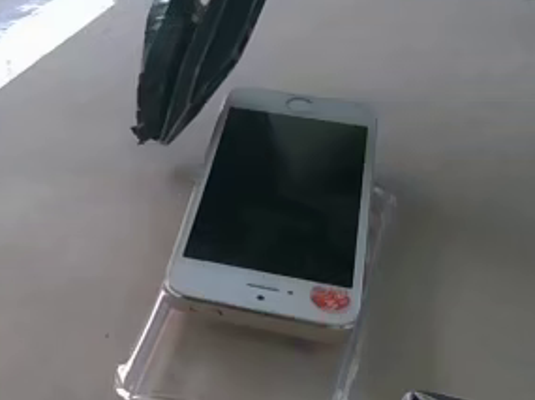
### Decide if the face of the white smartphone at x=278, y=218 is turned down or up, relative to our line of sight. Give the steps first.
Normal (right, down, forward): (0.11, -0.77, -0.62)
Result: up

